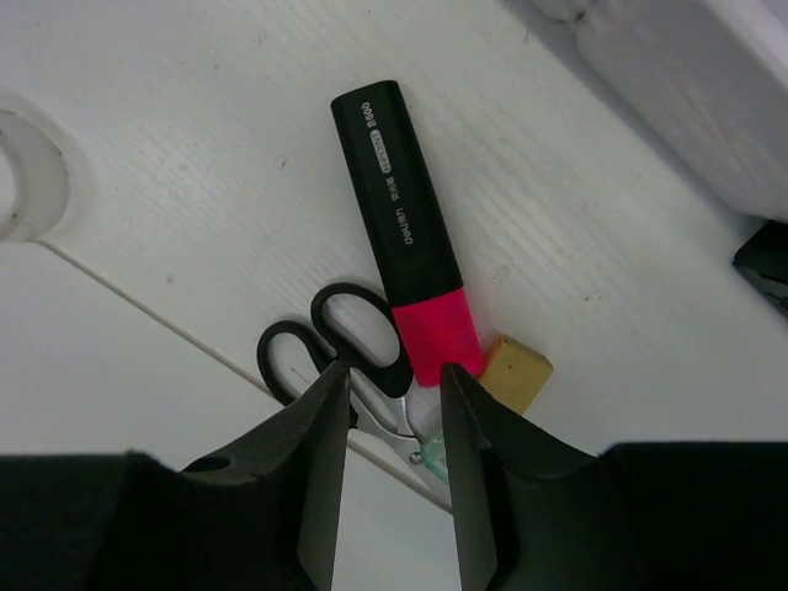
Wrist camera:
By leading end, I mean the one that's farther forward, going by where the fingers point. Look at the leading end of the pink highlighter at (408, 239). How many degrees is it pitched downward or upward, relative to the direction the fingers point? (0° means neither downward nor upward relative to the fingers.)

up by 53 degrees

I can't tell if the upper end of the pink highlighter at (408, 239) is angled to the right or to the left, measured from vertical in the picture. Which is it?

left

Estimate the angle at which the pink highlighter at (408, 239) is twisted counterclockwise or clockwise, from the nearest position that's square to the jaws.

CCW by 20 degrees

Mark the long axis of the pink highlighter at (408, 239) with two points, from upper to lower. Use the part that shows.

(362, 88) and (451, 382)

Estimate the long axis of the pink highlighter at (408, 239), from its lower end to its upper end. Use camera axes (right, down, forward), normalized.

(-0.29, -0.94, -0.17)

